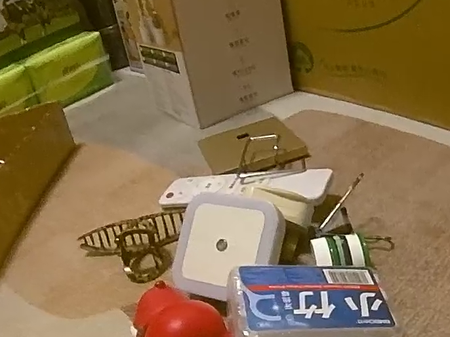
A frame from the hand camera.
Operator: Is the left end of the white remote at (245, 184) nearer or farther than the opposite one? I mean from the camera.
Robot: Farther
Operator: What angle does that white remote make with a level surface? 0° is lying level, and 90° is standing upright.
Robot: 7°
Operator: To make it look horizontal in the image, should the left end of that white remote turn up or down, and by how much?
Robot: Turn it up by 3°
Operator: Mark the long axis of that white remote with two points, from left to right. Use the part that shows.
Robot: (158, 190) and (332, 179)
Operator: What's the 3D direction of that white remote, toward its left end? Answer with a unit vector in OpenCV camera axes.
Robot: x=-0.86, y=0.07, z=0.51
